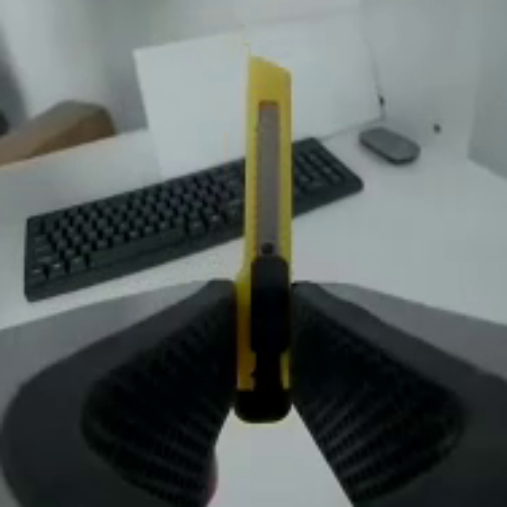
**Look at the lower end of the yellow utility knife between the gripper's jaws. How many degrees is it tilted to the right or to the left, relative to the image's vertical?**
1 degree left

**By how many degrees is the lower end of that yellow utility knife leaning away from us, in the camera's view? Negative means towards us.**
-4

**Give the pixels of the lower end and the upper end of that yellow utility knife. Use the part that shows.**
[262, 422] and [269, 58]

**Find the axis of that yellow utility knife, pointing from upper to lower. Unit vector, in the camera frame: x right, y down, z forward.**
(-0.03, 1.00, 0.00)

